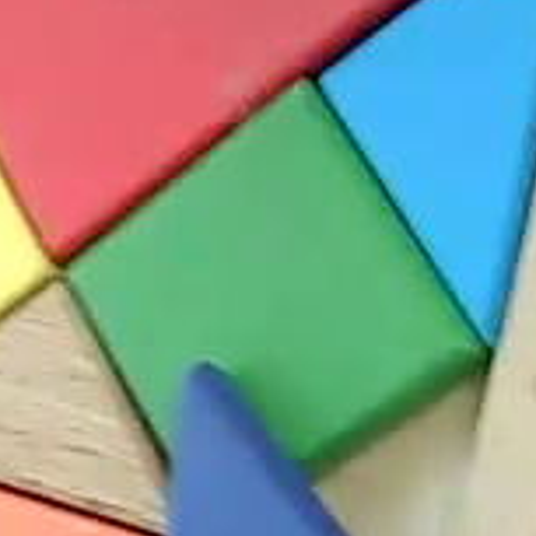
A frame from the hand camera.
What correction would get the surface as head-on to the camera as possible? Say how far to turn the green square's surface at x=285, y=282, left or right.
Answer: turn it right by 22 degrees
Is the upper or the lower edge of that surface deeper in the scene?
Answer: the upper edge
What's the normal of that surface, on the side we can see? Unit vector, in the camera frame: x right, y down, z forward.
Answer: x=-0.38, y=-0.15, z=-0.91
